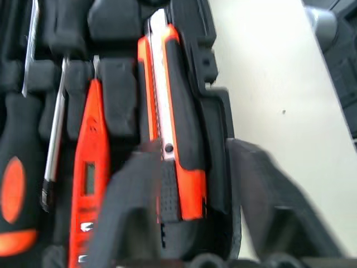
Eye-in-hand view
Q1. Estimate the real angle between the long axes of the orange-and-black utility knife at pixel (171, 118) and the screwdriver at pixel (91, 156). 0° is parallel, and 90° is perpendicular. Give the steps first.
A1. Ends: lower (192, 219); upper (149, 10)
Axis, upper to lower (right, down, forward): [0.19, 0.91, -0.37]
Other ends: upper (100, 56); lower (81, 266)
Other axis, lower to upper: [-0.04, -0.94, 0.33]
Result: 9°

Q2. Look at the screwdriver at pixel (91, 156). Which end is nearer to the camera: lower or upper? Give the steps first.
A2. Ends: lower (81, 266); upper (100, 56)
Axis, upper to lower (right, down, forward): [0.04, 0.94, -0.33]
Result: lower

